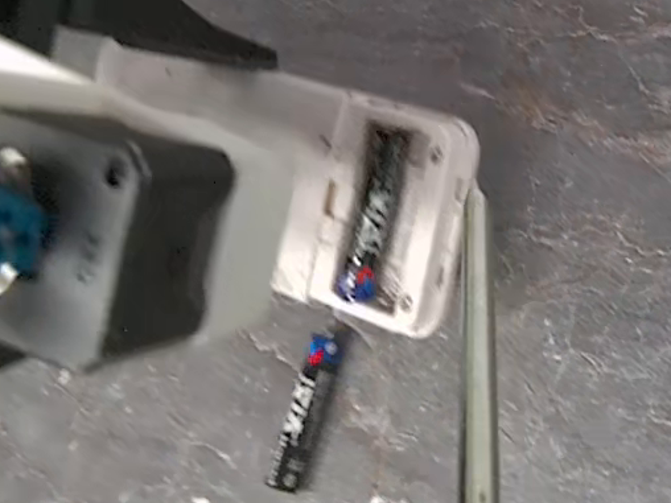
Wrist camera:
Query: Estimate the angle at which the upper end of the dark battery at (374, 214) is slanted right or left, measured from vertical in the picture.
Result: right by 14°
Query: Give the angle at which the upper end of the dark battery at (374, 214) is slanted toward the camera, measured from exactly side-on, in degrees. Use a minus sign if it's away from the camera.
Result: 6
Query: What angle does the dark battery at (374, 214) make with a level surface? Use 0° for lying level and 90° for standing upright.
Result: 17°
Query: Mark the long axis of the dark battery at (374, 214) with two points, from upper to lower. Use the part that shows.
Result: (395, 128) and (353, 302)
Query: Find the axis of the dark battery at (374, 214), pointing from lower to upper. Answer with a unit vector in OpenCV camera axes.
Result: x=0.24, y=-0.96, z=-0.16
